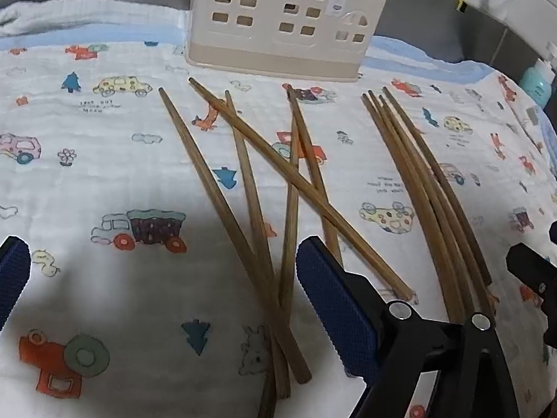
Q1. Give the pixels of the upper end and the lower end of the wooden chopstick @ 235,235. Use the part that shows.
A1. 160,88 and 306,382

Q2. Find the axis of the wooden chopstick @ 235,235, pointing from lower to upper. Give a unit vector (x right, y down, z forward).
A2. (-0.49, -0.80, 0.36)

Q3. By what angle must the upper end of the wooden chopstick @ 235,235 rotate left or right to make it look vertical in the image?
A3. Turn it 26° right

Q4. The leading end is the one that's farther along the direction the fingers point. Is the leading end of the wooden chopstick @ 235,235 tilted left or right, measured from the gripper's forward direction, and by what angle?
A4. 21° left

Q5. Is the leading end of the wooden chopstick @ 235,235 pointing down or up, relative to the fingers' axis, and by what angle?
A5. 32° up

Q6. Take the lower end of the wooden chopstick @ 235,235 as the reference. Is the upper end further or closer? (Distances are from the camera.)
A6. Further

